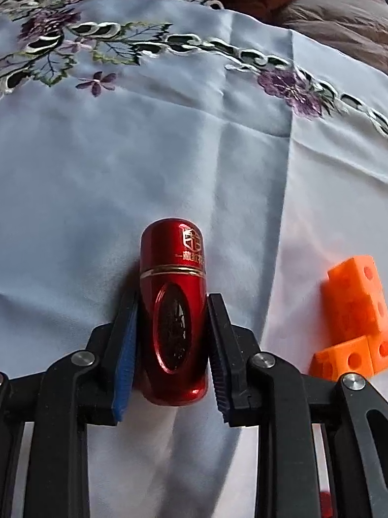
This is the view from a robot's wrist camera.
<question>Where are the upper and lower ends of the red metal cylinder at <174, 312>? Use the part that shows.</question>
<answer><173, 218> and <175, 405></answer>
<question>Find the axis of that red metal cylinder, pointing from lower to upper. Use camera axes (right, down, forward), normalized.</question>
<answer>[-0.03, -0.97, 0.25]</answer>
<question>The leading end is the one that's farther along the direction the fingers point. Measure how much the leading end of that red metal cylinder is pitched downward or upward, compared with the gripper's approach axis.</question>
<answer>54° upward</answer>
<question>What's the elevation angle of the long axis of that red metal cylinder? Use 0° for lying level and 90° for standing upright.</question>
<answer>6°</answer>
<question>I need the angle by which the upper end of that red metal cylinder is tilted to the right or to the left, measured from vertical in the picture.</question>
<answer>1° to the left</answer>
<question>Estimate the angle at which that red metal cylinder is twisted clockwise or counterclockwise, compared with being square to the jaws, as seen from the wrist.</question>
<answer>1° counterclockwise</answer>
